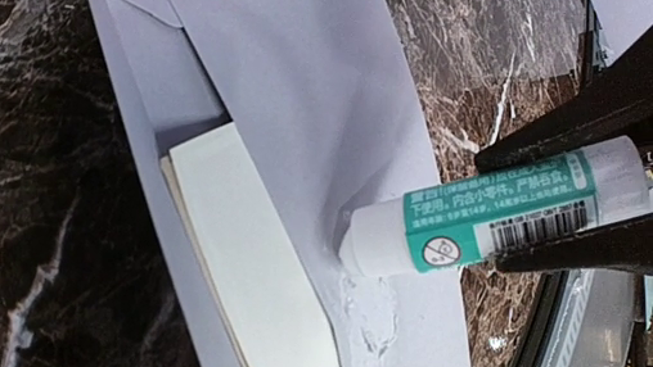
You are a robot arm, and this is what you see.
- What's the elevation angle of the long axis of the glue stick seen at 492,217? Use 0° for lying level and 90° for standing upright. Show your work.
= Ends: left 339,254; right 645,174
Axis, right to left (right, down, forward): (-0.86, 0.28, 0.43)
Up: (0.67, -0.08, -0.73)
Result: 66 degrees
